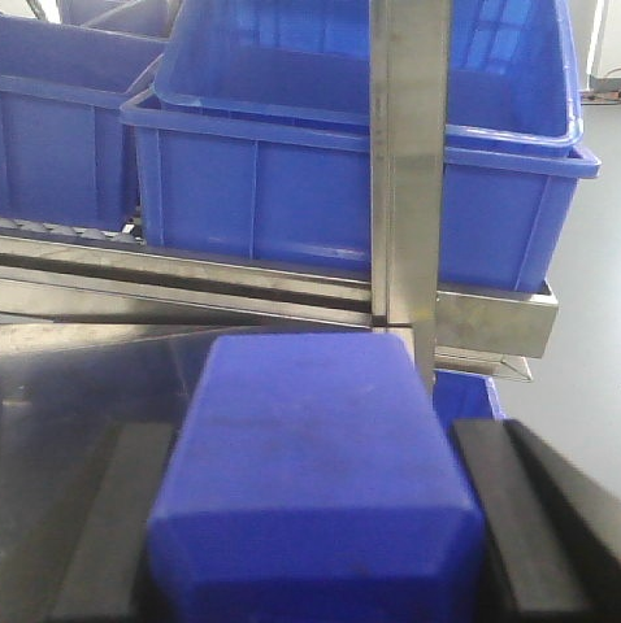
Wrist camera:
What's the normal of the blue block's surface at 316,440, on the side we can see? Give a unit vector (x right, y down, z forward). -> (-0.03, -0.92, -0.39)
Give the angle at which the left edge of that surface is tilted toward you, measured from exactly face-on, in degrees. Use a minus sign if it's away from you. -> -3
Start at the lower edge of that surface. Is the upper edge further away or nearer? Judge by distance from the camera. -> Further away
